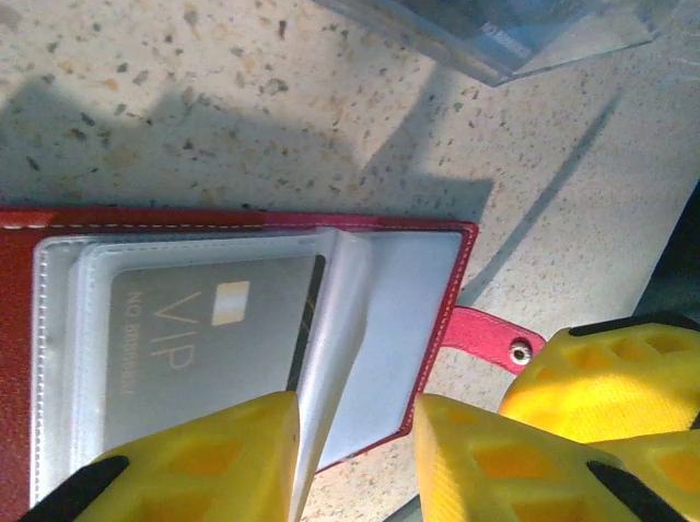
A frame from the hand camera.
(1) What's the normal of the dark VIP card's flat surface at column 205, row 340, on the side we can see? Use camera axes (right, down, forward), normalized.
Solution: x=0.64, y=0.40, z=-0.66
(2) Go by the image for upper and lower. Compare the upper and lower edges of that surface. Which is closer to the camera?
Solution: the upper edge
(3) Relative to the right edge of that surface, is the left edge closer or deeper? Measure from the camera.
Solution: closer
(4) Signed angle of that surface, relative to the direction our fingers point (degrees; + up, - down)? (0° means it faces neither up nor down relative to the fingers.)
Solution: -4
